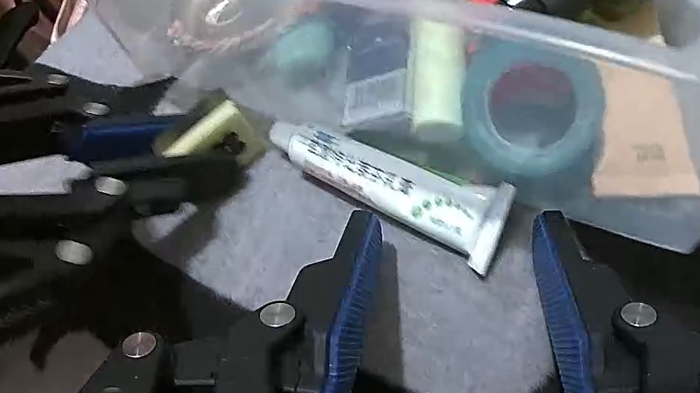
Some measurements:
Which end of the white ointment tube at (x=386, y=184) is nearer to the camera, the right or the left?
right
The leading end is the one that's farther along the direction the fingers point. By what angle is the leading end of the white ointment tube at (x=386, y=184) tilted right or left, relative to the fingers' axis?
62 degrees left
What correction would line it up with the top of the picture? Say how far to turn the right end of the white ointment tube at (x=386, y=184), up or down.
turn it 26 degrees up
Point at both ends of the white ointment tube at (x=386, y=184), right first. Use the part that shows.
(x=502, y=237) and (x=272, y=126)
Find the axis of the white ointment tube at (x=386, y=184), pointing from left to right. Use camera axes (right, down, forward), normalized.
(0.77, 0.40, -0.49)
